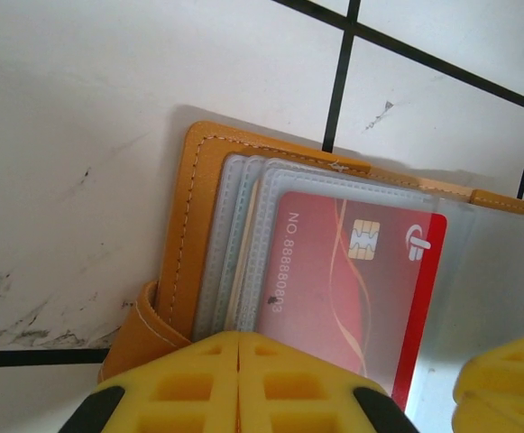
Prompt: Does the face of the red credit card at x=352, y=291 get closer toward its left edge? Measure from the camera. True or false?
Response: true

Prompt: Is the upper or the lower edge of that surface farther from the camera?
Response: lower

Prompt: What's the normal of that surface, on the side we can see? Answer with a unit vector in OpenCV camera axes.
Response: [0.37, 0.14, -0.92]

